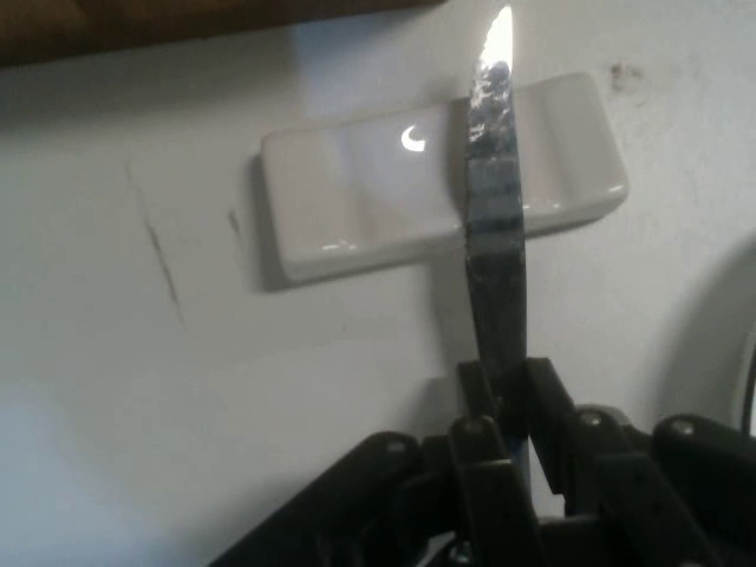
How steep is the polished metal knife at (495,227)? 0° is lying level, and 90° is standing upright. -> 1°
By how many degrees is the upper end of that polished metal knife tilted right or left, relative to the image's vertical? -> 2° left
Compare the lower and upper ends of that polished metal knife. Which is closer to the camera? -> The lower end
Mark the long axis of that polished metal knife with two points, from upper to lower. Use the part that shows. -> (489,5) and (503,437)
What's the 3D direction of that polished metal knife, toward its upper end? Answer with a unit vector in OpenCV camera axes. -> x=0.00, y=-0.98, z=0.18
